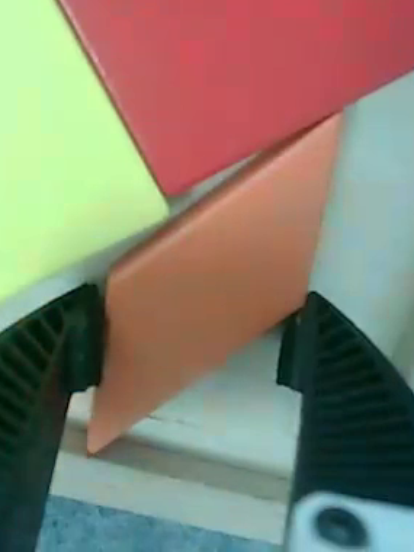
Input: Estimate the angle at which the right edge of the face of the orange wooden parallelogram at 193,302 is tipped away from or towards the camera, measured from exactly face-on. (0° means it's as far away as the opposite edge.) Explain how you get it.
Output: Normal (right, down, forward): x=0.08, y=0.42, z=-0.91
Result: Away by 4 degrees
